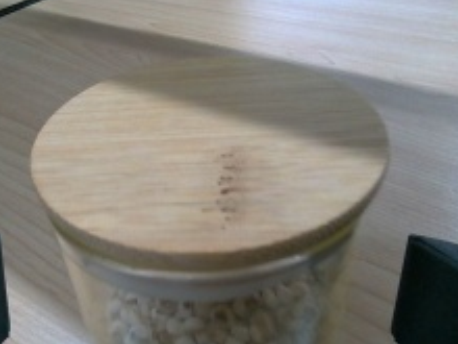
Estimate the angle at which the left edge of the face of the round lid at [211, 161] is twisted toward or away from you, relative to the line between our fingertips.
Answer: away by 6°
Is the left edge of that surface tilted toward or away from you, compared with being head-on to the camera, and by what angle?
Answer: away by 3°
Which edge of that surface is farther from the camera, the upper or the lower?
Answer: upper
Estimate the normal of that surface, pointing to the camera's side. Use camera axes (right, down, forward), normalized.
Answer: (0.00, -0.80, -0.60)
